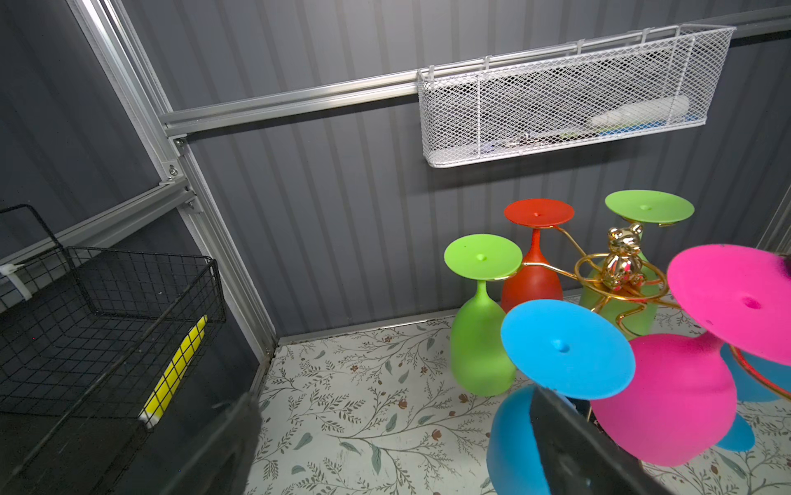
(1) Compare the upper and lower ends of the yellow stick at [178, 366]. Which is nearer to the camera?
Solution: the lower end
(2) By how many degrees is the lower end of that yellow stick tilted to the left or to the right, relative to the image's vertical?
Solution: 29 degrees to the left
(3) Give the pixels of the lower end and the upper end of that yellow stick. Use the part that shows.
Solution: [144, 427] and [206, 315]
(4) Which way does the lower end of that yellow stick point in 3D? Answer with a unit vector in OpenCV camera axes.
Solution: x=0.20, y=0.47, z=-0.86
